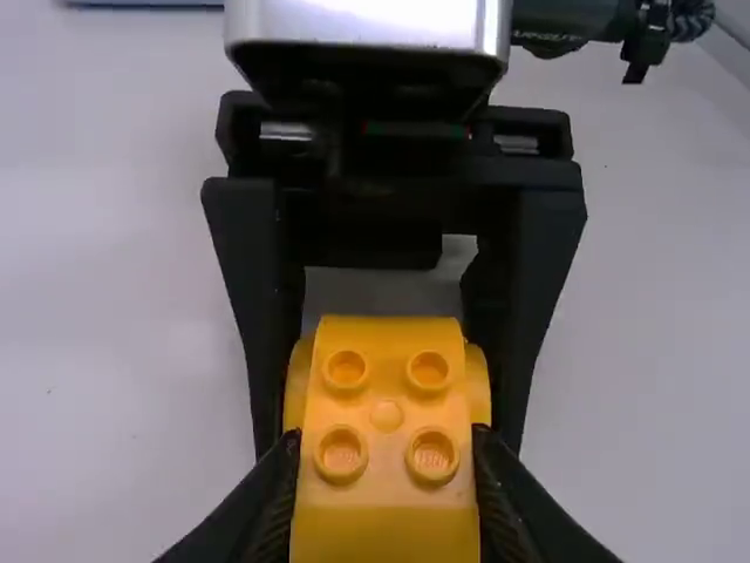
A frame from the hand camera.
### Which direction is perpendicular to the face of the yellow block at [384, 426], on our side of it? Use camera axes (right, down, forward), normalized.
[-0.01, -0.61, -0.79]

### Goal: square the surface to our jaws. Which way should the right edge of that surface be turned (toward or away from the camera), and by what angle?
turn it 1° toward the camera

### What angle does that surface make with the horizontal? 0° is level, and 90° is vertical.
2°

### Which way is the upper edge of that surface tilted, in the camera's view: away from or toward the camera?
away

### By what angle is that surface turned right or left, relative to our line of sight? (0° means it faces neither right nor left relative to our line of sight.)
1° right

